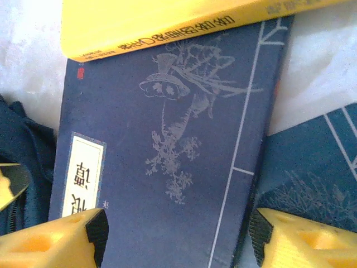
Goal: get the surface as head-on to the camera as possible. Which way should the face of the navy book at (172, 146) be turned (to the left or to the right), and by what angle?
turn it to the right by 34°
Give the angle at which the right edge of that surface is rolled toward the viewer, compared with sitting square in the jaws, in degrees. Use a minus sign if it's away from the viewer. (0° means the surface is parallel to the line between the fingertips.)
32
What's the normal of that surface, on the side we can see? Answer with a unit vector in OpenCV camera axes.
[-0.53, -0.02, -0.85]
